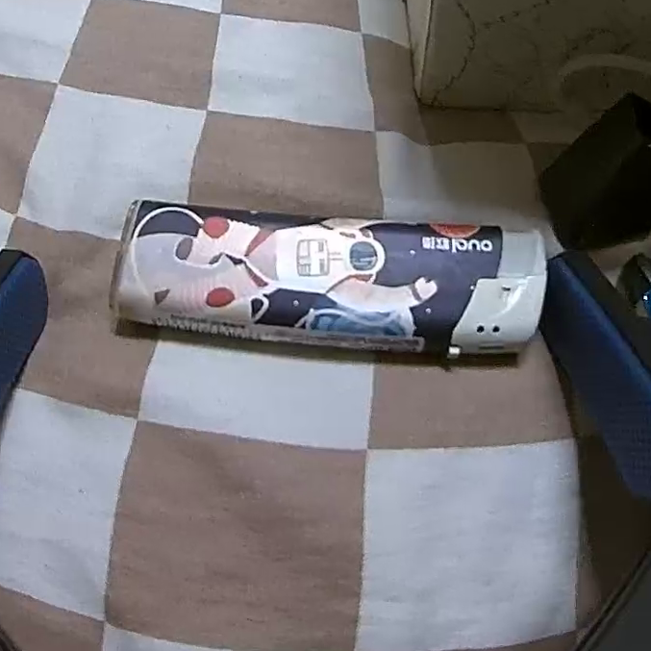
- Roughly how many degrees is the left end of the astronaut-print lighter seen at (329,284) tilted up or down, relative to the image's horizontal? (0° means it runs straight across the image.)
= 5° up.
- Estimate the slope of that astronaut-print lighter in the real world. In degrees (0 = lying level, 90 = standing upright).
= 1°.
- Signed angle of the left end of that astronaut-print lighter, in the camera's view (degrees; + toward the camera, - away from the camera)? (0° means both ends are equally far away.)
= 3
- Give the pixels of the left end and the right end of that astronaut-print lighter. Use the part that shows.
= (116,256) and (544,295)
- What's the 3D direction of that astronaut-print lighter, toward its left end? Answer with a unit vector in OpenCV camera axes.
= [-0.99, -0.10, -0.04]
